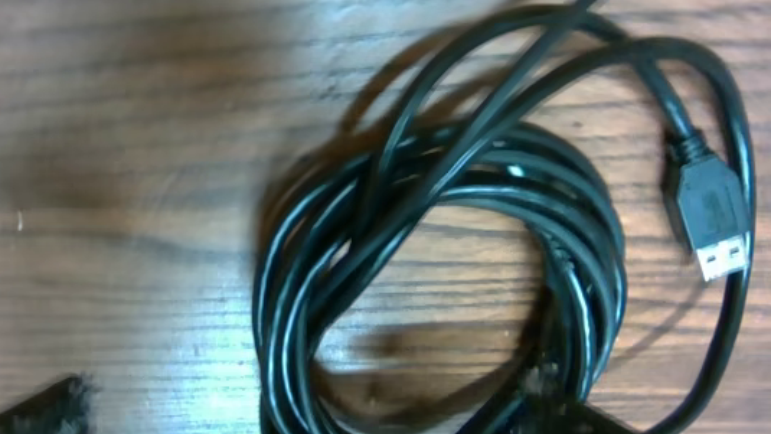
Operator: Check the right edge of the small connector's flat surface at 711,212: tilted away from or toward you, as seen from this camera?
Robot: away
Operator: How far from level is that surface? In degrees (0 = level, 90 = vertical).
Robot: 5°
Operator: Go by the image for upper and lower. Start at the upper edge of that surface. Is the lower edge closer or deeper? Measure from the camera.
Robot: deeper
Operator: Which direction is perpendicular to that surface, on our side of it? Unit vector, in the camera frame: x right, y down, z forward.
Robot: x=0.19, y=0.32, z=-0.93
